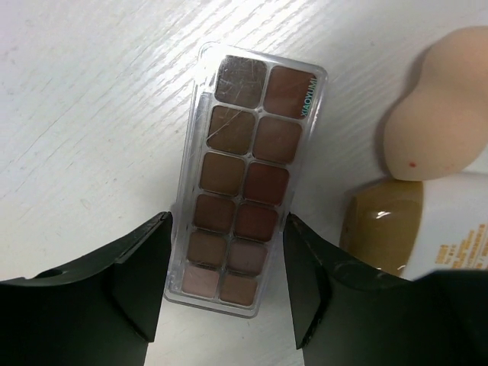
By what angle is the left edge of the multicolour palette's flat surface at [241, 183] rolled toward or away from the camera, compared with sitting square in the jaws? away by 4 degrees
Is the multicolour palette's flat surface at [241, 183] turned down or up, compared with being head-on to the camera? down
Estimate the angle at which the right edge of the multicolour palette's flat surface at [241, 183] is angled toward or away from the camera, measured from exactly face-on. toward by 5 degrees
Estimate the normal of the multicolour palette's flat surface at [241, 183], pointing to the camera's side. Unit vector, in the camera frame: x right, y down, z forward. x=-0.07, y=0.32, z=-0.94
